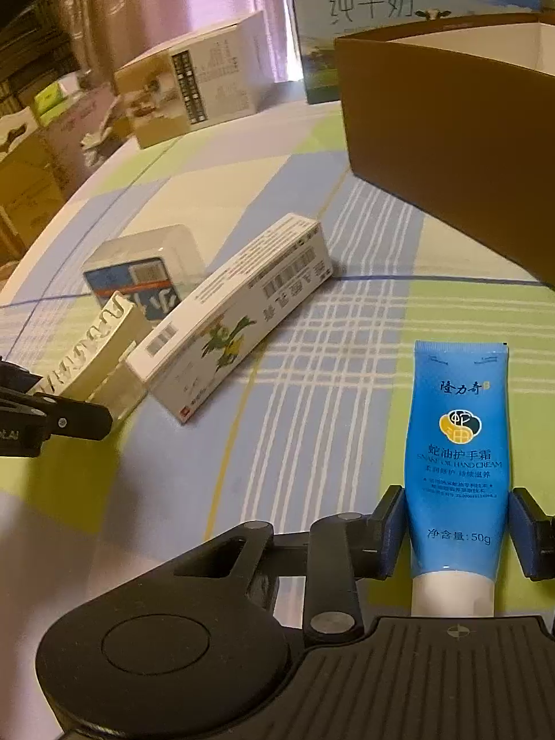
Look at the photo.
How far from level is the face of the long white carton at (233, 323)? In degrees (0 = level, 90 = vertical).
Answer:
84 degrees.
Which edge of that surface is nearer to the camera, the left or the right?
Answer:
Left.
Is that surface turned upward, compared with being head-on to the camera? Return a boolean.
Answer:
False
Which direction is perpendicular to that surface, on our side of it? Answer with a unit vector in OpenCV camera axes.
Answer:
x=0.61, y=0.38, z=-0.69
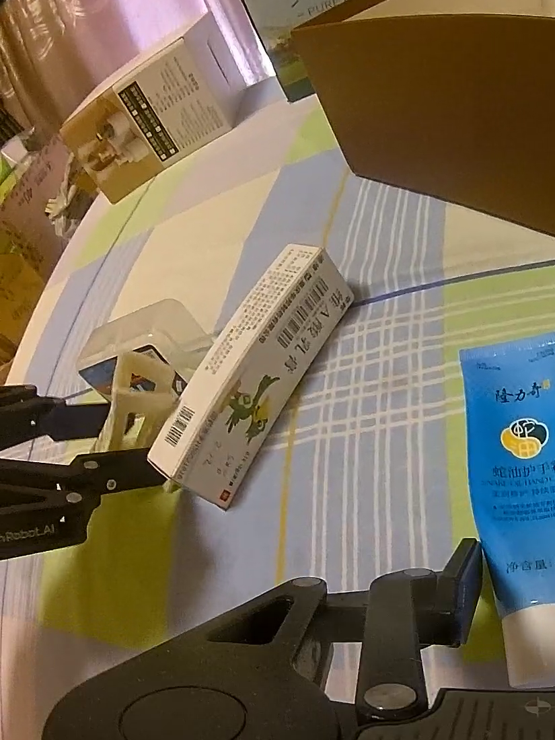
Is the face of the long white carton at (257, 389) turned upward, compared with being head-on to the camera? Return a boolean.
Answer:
False
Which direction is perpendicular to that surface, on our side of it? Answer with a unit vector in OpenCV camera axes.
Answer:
x=0.60, y=0.20, z=-0.77
